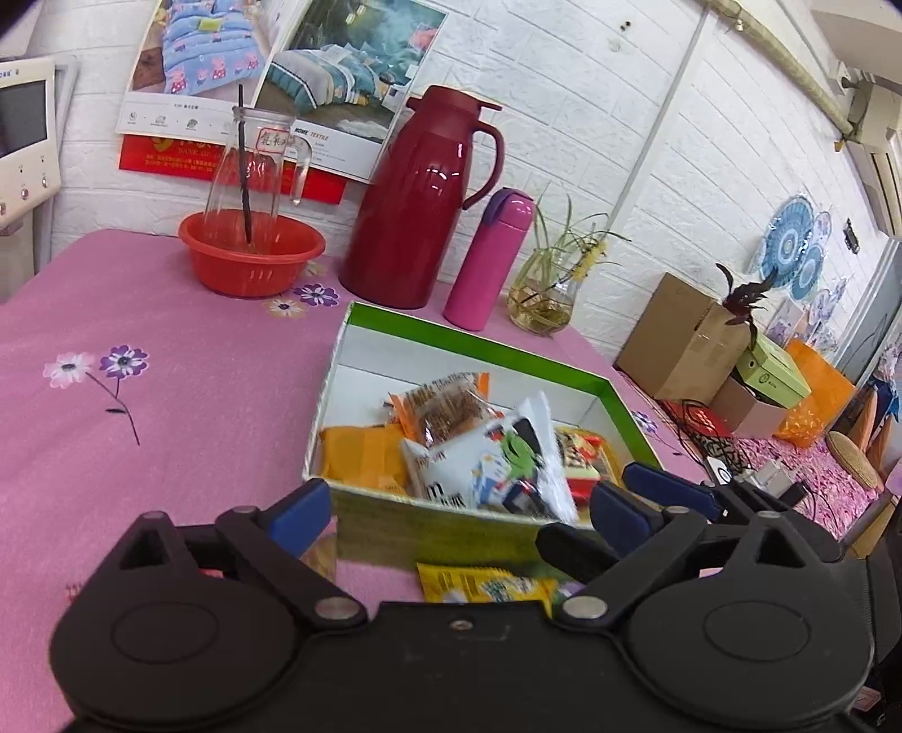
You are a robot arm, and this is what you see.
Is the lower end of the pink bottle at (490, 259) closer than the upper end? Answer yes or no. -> no
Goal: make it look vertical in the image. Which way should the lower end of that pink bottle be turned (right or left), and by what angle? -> turn it 23 degrees right
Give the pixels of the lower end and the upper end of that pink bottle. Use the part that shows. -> (461, 327) and (520, 191)
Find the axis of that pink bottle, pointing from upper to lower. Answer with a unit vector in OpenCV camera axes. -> [-0.35, 0.81, 0.48]
